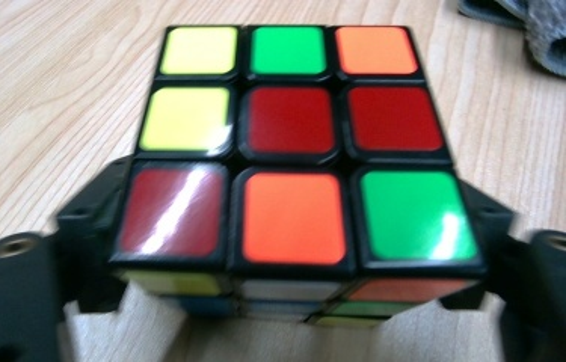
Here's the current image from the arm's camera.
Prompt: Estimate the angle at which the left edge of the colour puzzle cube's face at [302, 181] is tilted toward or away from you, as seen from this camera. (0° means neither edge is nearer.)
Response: toward me by 6 degrees

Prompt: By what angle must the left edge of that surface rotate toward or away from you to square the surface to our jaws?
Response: turn it toward me by 3 degrees

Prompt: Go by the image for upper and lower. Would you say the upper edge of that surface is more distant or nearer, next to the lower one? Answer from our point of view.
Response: more distant

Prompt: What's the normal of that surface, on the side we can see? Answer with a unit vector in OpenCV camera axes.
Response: x=0.04, y=-0.48, z=-0.87

